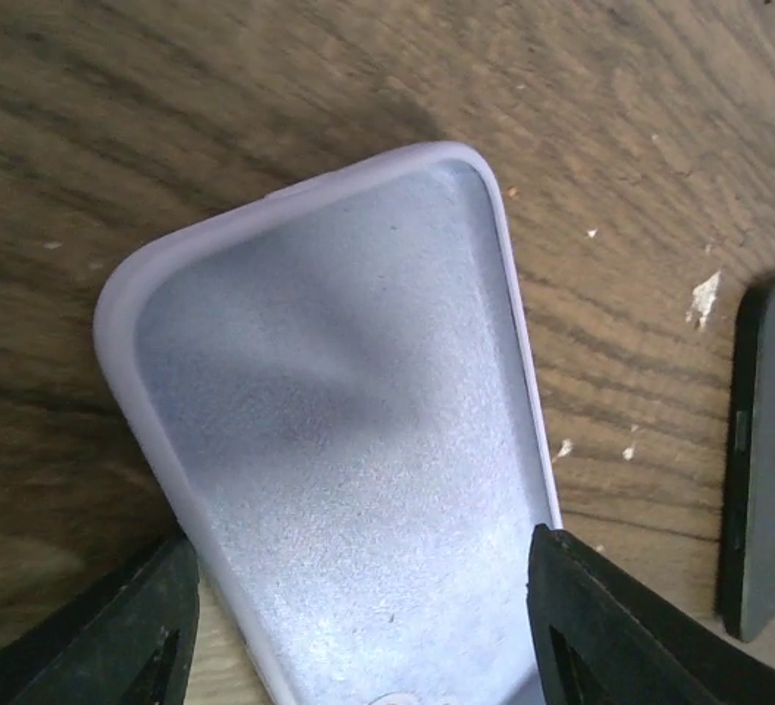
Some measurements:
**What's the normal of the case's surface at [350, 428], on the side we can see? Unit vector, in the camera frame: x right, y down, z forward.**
[0.59, 0.17, -0.79]

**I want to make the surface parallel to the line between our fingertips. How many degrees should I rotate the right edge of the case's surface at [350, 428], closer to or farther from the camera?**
Turn it 33 degrees closer to the camera

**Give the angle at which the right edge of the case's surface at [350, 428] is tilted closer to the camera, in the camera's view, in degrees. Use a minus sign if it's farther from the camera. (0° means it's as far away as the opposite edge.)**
-34

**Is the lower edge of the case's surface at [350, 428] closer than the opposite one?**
No

